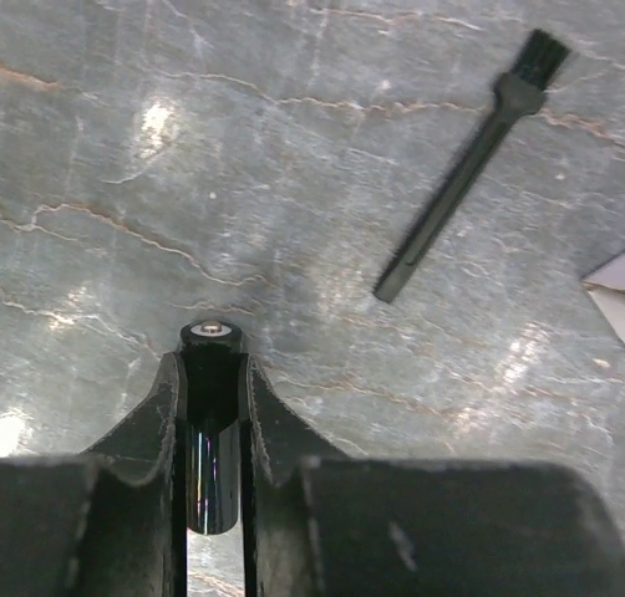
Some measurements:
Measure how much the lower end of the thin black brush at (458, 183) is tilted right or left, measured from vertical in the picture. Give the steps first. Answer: Ends: lower (380, 299); upper (556, 36)
Result: 34 degrees left
